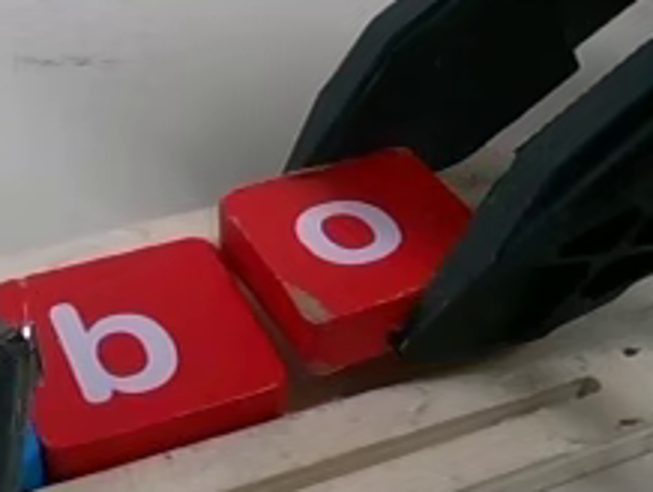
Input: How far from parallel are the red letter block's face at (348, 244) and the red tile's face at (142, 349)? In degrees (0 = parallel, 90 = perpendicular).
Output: 1 deg
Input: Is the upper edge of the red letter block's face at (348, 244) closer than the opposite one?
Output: no
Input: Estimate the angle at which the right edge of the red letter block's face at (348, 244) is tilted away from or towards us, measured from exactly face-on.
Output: away by 6 deg
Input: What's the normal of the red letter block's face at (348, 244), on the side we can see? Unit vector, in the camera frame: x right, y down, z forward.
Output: [0.05, -0.75, -0.66]
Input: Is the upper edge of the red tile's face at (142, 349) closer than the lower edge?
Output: no
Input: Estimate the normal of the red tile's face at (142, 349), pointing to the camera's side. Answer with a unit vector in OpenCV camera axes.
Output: [0.07, -0.75, -0.65]
